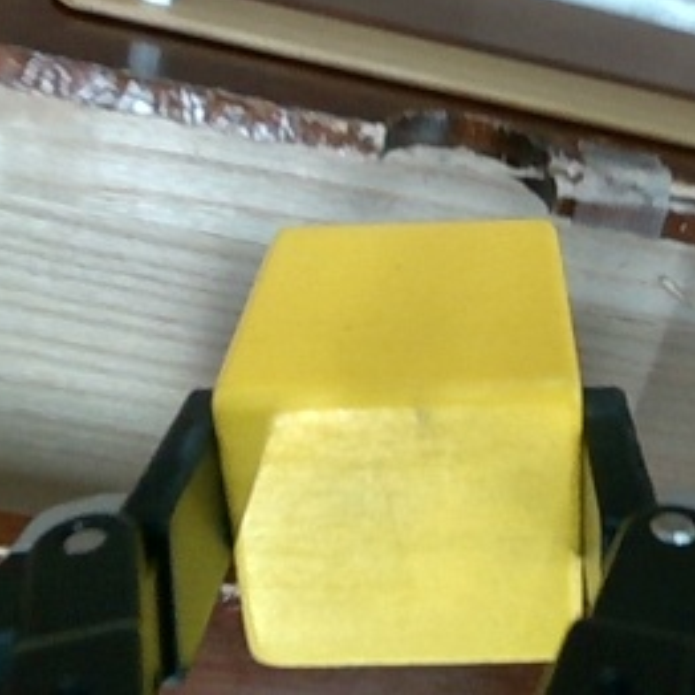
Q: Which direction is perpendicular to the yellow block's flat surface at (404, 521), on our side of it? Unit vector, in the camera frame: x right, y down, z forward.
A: (-0.12, 0.52, -0.85)
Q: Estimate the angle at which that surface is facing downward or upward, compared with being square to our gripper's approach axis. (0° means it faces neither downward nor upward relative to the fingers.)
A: Down by 9°.
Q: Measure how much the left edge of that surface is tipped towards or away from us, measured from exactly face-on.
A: Away by 5°.
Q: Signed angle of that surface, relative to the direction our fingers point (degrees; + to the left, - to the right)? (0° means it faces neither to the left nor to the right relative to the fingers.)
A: 2
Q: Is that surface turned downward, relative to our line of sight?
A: Yes.
